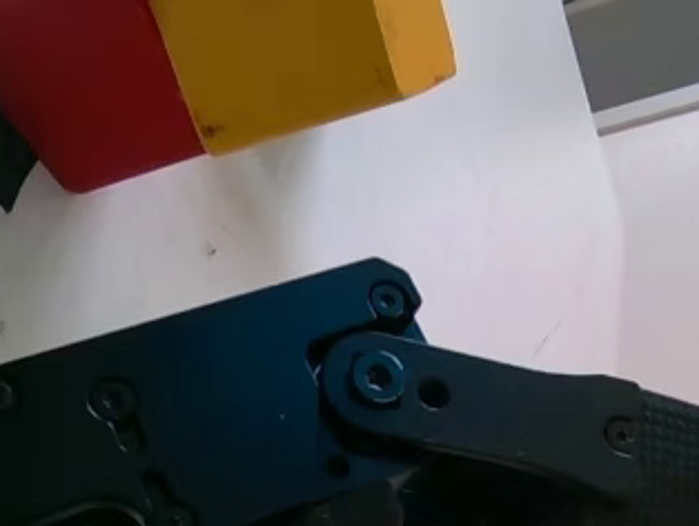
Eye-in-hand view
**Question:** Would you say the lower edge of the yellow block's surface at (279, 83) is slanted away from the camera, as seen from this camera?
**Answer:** yes

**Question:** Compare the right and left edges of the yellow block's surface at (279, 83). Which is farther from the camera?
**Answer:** left

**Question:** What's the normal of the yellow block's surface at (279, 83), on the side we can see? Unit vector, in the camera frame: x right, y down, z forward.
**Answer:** [-0.20, 0.61, -0.77]

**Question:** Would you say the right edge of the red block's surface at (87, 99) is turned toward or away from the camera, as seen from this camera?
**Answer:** toward

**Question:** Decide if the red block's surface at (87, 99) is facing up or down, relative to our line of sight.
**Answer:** down

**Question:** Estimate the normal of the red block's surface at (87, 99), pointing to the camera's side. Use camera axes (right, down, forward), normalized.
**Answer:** [-0.19, 0.65, -0.74]

